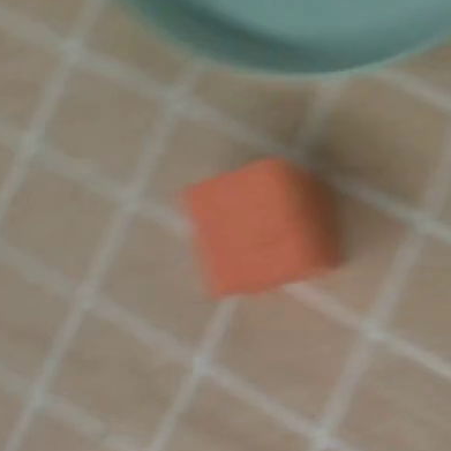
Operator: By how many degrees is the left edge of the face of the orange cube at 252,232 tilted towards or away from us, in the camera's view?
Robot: 20 deg away.
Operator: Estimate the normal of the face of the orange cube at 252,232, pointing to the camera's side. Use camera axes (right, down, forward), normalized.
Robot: (-0.36, -0.03, -0.93)
